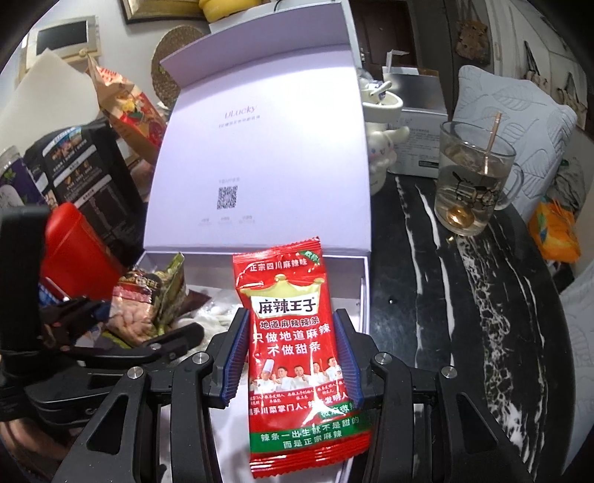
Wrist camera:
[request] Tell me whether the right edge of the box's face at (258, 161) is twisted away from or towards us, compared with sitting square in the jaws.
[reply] towards us
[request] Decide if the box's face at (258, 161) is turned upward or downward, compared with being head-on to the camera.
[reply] upward
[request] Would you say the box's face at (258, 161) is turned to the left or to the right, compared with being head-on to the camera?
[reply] to the left
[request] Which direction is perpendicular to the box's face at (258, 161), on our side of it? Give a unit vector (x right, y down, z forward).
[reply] x=-0.27, y=-0.12, z=-0.96
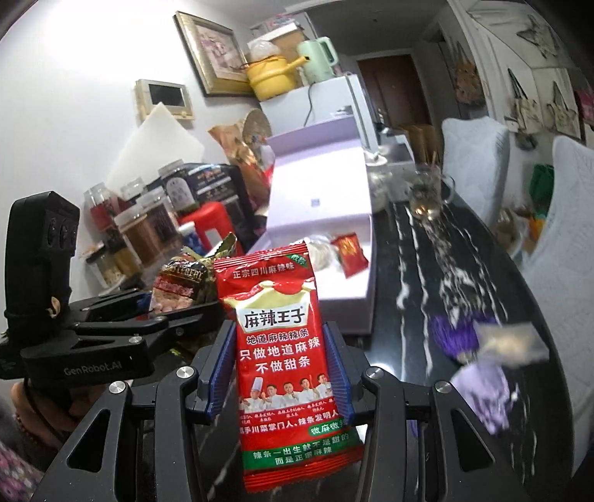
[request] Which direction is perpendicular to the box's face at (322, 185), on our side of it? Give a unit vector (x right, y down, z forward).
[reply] x=-0.40, y=-0.36, z=-0.84
